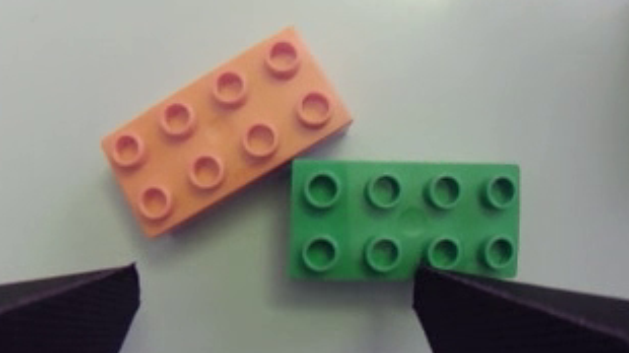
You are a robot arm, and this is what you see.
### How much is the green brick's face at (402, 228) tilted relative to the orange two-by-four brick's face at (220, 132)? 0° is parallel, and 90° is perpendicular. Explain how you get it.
Normal (right, down, forward): [0.01, -0.03, -1.00]
Other normal: [0.01, -0.06, -1.00]
Result: 2°

